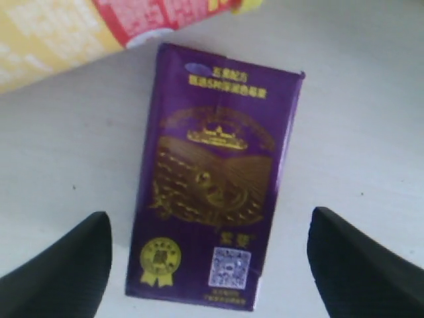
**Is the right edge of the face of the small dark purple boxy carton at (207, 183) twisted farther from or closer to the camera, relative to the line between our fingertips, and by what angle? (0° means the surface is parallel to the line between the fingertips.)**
3 degrees farther

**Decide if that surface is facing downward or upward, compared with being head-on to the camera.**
down

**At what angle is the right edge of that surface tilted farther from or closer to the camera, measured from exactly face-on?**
4 degrees farther

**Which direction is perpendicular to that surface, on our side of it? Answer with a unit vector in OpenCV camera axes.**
(0.08, 0.20, -0.98)

